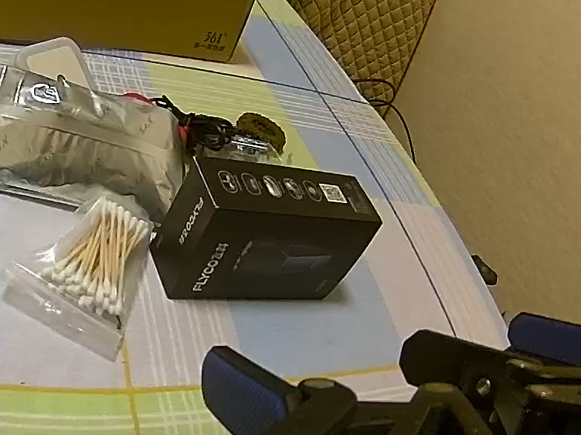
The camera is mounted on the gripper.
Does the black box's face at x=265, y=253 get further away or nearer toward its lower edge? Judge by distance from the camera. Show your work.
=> Normal (right, down, forward): x=0.38, y=0.69, z=-0.62
Result: Further away.
